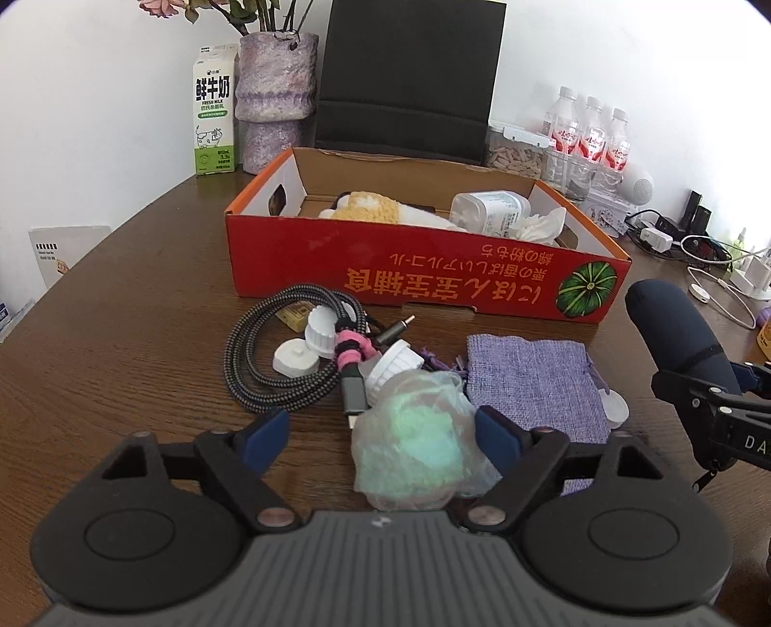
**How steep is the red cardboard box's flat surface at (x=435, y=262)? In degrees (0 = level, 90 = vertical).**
87°

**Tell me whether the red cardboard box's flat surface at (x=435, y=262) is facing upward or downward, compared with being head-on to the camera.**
downward

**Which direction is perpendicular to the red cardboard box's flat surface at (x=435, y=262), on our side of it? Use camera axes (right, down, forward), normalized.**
(0.03, 0.65, -0.76)

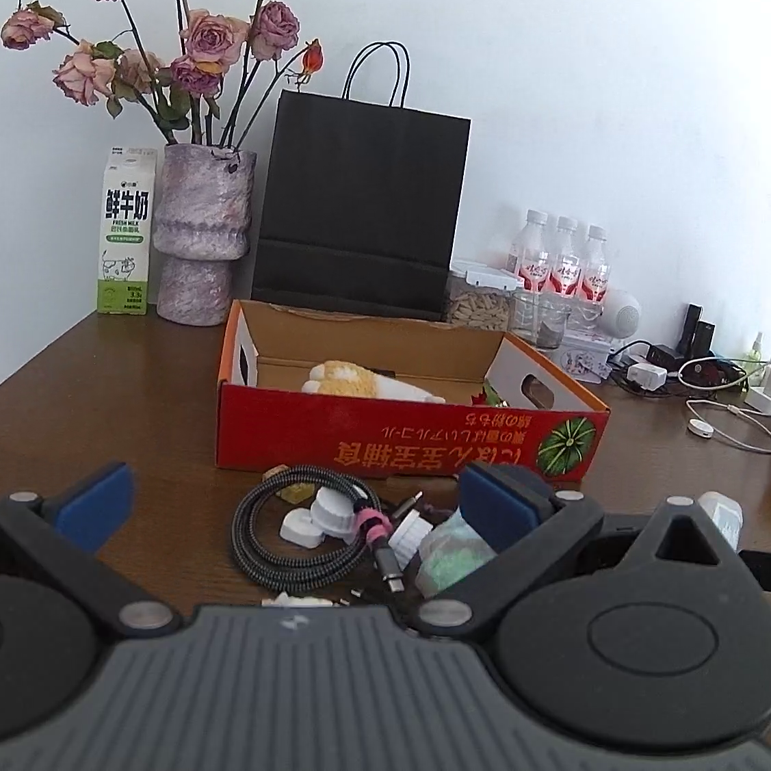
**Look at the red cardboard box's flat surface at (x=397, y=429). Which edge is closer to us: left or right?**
the left edge

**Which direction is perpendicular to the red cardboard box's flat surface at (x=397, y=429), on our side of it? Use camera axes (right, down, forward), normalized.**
(0.21, 0.46, -0.86)

